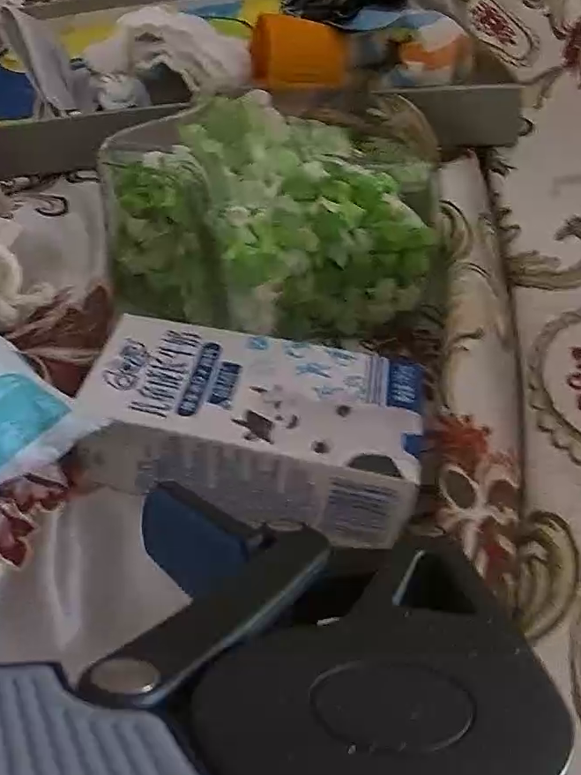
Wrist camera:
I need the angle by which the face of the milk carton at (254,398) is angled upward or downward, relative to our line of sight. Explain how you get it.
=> Normal (right, down, forward): (0.08, -0.72, -0.69)
Result: 45 deg up.
